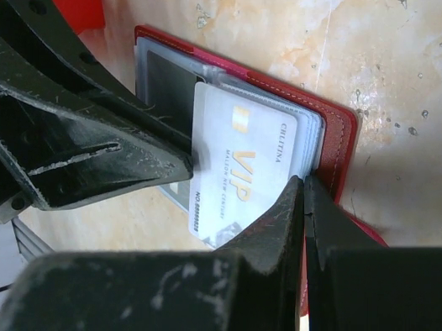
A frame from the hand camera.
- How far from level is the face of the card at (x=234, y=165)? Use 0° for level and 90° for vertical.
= 10 degrees
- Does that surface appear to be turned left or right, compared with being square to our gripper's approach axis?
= left
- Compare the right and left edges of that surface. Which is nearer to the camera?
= the right edge
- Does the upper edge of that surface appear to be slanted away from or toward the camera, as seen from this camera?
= toward the camera
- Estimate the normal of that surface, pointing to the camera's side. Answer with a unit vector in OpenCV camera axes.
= x=-0.69, y=0.27, z=-0.67
